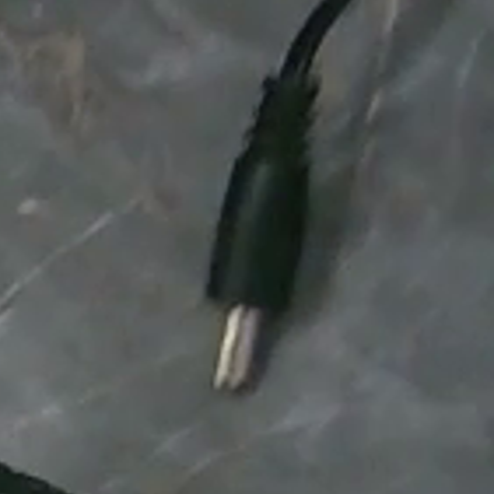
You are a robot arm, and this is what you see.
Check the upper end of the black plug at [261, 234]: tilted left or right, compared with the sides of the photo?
right
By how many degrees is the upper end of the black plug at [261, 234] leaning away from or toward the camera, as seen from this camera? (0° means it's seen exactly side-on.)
away from the camera by 8°
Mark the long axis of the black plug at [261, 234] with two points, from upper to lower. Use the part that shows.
[290, 73] and [231, 392]
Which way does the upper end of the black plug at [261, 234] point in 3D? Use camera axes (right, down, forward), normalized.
x=0.16, y=-0.98, z=0.13
